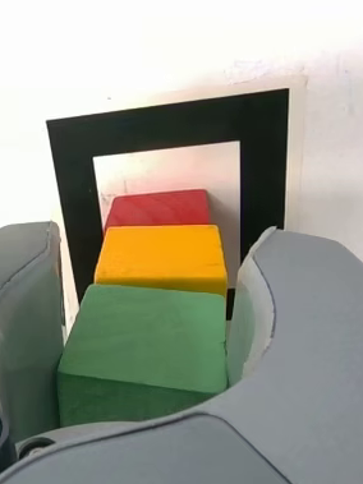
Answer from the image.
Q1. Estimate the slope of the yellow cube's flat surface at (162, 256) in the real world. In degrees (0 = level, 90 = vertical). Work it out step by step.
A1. Normal (right, down, forward): [-0.04, -0.87, -0.49]
Up: [0.01, 0.43, -0.90]
Result: 86 degrees

